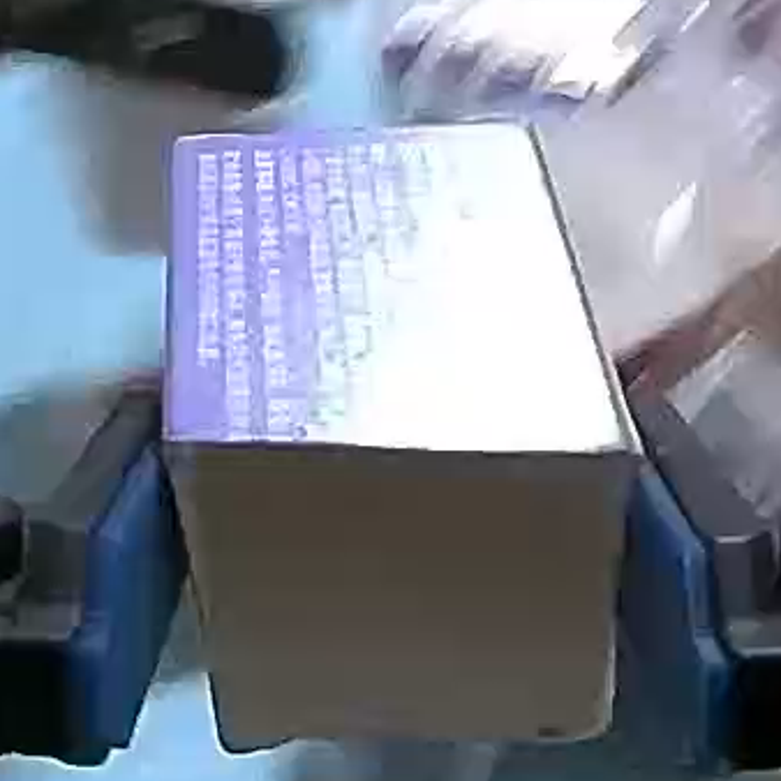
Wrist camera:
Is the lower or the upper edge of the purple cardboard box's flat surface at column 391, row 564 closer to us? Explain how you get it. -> Normal (right, down, forward): x=-0.05, y=0.51, z=-0.86
Result: upper
